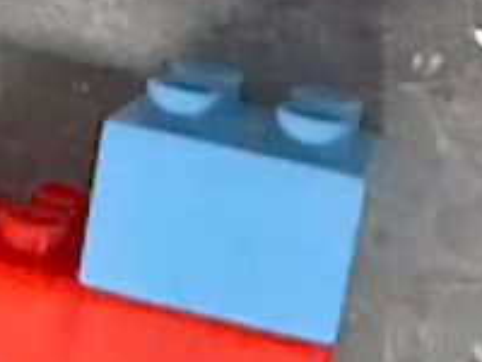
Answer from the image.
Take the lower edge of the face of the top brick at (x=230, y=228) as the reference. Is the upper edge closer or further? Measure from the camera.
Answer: Closer
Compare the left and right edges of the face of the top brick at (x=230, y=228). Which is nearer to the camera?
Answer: Right
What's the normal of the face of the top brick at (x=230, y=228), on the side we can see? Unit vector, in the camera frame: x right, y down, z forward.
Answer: (-0.15, 0.16, -0.98)
